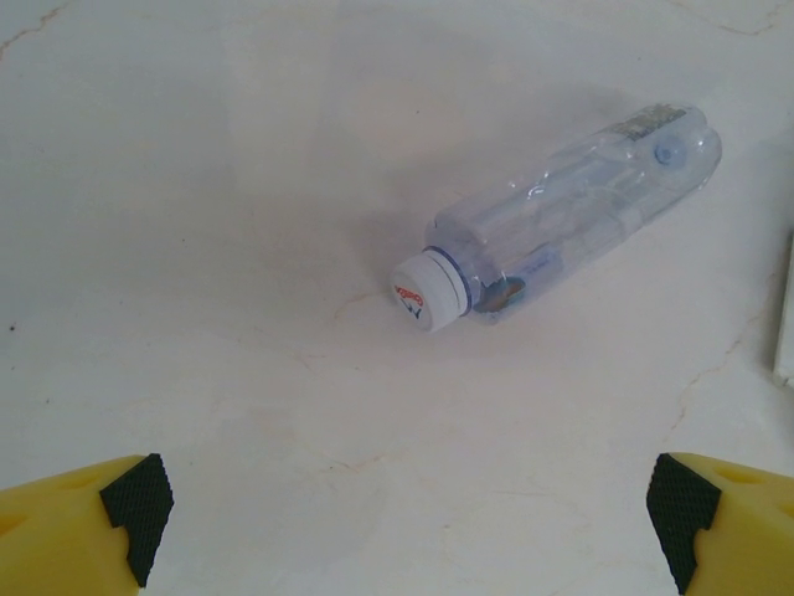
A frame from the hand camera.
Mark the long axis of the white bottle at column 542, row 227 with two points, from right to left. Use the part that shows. column 713, row 127 and column 402, row 309
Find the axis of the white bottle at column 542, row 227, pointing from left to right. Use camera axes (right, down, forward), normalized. [0.83, -0.47, 0.31]
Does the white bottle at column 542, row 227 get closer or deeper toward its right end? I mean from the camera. deeper
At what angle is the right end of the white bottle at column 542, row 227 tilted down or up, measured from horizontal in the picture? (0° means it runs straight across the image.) up by 30°
